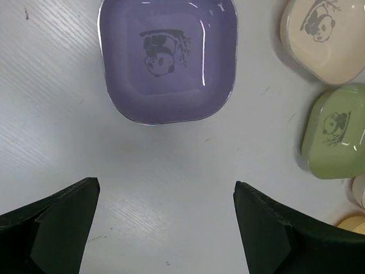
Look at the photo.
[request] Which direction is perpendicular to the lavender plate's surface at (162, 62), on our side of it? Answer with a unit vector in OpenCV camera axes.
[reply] [0.30, 0.29, -0.91]
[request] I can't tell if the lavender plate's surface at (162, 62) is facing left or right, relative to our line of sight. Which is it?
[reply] right
